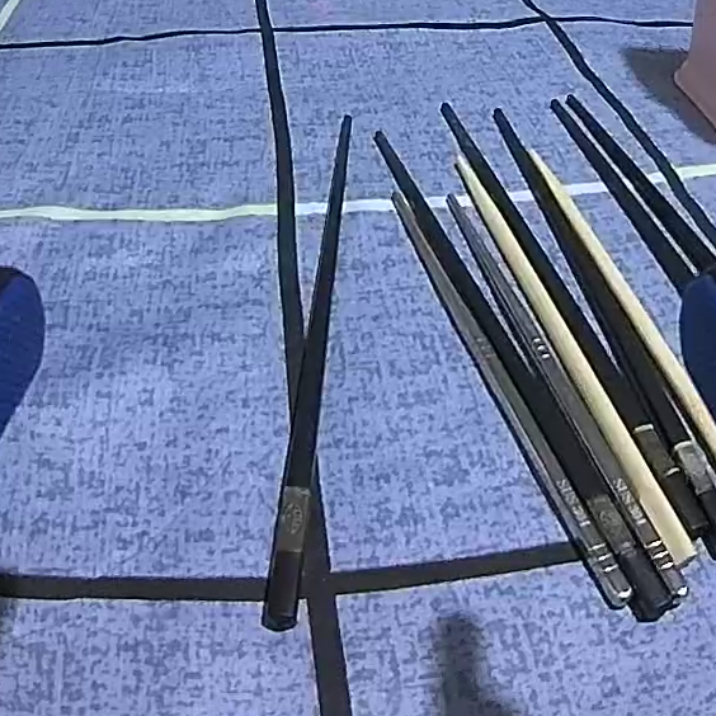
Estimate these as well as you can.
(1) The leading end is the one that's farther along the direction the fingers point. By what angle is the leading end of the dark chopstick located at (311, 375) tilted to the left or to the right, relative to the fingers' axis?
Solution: right by 4 deg
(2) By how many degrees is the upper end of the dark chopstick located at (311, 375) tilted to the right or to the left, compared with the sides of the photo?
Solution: right by 8 deg
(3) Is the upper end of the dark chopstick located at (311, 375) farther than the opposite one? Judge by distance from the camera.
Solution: yep
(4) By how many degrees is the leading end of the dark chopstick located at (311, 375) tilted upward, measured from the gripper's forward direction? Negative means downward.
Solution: 9
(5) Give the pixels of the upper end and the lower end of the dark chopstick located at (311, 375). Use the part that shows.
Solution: (347, 115) and (275, 631)
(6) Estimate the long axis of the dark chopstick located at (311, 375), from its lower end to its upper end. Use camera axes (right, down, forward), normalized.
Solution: [0.06, -0.73, 0.69]
